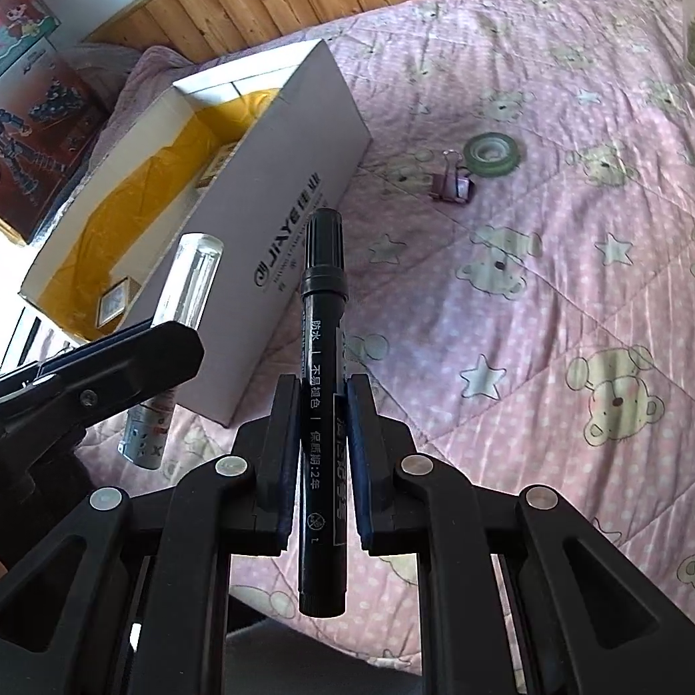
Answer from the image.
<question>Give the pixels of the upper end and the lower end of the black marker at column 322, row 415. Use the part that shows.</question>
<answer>column 323, row 208 and column 321, row 617</answer>
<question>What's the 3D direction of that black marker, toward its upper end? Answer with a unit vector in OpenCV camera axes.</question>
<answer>[-0.02, -0.93, 0.37]</answer>
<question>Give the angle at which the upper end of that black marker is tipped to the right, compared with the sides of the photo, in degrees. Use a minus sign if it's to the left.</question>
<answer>0</answer>
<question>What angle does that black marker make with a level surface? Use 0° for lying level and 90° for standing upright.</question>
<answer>4°.</answer>
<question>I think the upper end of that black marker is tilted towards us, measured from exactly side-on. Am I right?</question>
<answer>No.</answer>
